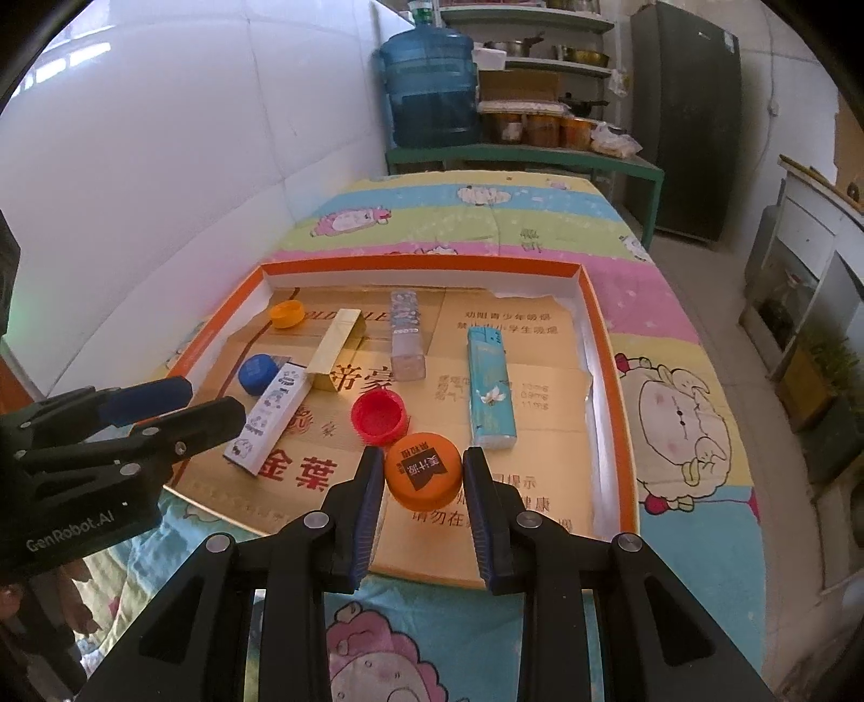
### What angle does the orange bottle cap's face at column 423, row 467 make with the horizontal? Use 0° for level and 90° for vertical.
4°

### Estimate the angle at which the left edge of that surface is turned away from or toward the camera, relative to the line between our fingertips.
away from the camera by 2°

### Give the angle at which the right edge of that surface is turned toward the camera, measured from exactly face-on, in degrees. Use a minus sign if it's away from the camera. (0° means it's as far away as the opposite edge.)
2

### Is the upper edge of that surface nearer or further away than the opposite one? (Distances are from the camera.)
further away

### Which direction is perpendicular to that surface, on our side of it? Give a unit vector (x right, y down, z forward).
x=-0.01, y=-0.71, z=-0.70

